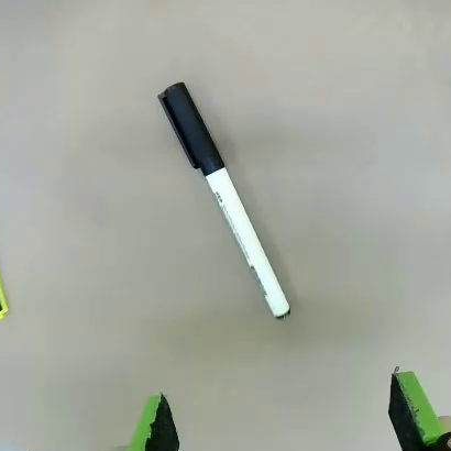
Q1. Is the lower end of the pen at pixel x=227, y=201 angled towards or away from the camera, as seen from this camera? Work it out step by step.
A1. Ends: lower x=286, y=315; upper x=169, y=87
Axis, upper to lower (right, down, forward): x=0.45, y=0.87, z=0.18
Result: Away from the camera

